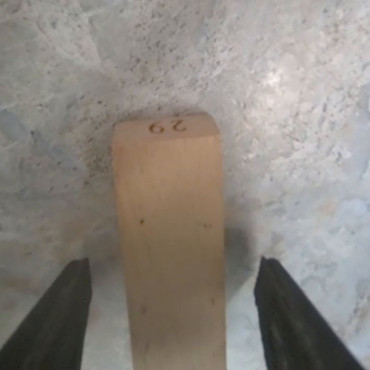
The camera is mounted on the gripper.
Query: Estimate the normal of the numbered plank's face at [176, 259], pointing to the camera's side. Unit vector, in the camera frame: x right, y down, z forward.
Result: [0.16, 0.46, -0.87]
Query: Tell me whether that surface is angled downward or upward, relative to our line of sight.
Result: downward
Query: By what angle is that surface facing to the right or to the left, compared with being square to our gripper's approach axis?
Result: 7 degrees to the right
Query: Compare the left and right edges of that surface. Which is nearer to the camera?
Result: the left edge
